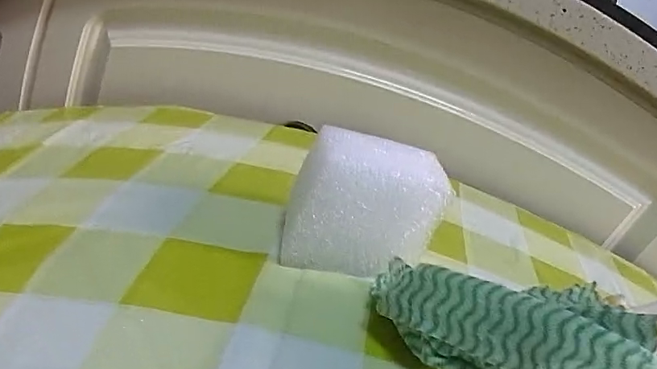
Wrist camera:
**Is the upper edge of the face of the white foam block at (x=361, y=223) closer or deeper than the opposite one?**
closer

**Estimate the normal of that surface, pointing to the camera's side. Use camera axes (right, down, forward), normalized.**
x=0.06, y=0.43, z=-0.90

